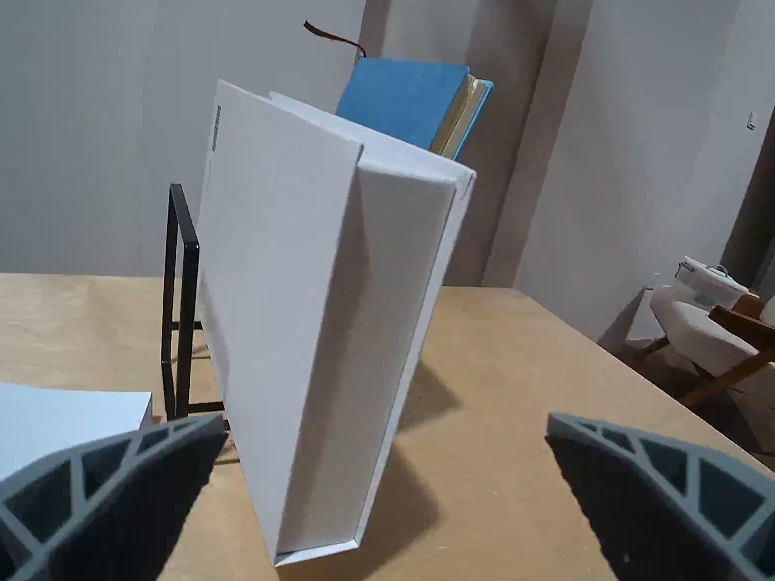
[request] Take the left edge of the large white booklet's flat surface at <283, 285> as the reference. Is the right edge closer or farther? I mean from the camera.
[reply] Closer.
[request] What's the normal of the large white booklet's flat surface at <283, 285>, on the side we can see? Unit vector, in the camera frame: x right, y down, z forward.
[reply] [-0.87, -0.03, -0.50]
